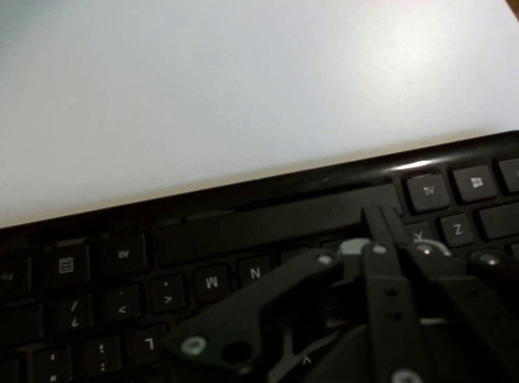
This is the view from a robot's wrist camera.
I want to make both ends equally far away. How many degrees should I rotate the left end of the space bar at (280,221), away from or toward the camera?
Turn it 2° away from the camera
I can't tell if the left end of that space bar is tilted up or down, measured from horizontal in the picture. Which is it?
Down
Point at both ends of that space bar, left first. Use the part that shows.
(157,249) and (397,195)
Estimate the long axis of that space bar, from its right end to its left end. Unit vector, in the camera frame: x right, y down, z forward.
[-0.98, 0.21, 0.00]
